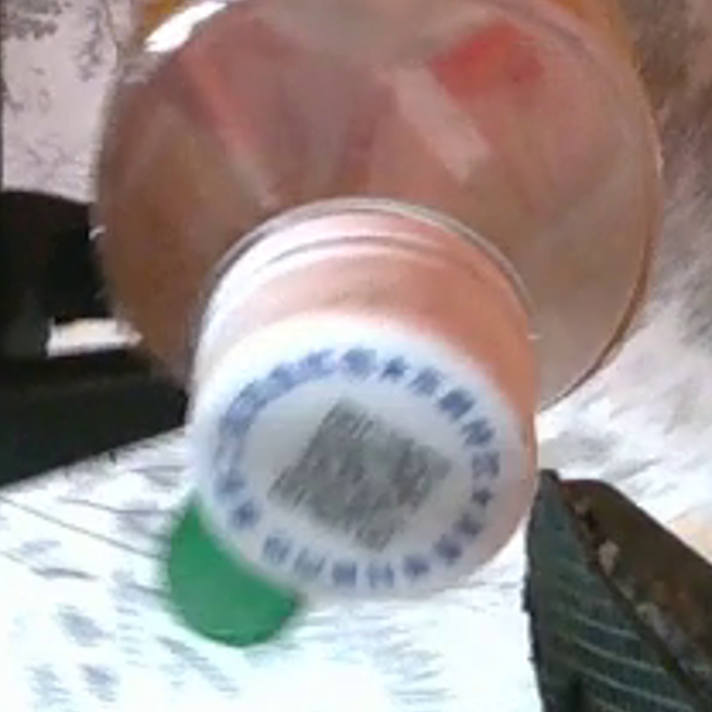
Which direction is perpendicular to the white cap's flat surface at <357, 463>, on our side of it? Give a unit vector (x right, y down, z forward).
x=-0.05, y=0.46, z=-0.89

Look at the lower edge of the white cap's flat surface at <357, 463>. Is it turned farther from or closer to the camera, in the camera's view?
farther

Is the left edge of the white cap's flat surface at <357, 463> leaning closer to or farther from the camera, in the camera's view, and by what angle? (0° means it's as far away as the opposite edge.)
4° farther

